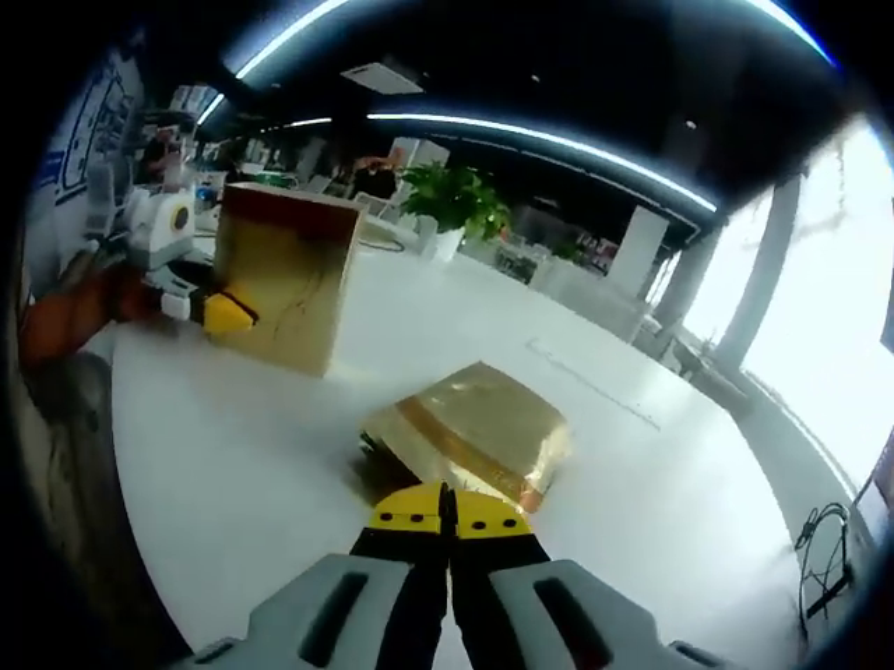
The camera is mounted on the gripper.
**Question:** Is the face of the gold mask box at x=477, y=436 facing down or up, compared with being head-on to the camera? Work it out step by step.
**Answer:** Normal (right, down, forward): x=0.33, y=-0.84, z=-0.44
Result: up

